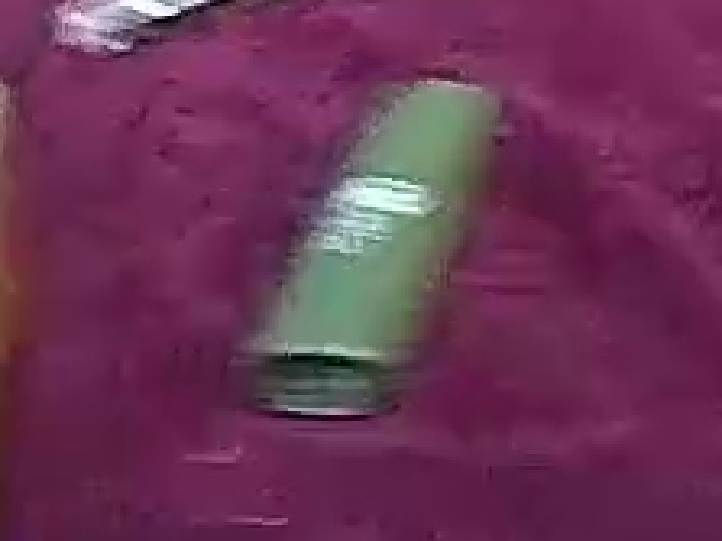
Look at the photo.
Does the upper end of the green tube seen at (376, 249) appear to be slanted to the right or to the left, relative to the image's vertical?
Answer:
to the right
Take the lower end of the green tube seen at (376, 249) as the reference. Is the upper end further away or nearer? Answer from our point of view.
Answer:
further away
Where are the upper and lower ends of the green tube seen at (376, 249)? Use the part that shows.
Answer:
(460, 79) and (296, 422)
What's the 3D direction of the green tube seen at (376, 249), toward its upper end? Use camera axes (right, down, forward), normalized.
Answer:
(0.26, -0.57, 0.78)
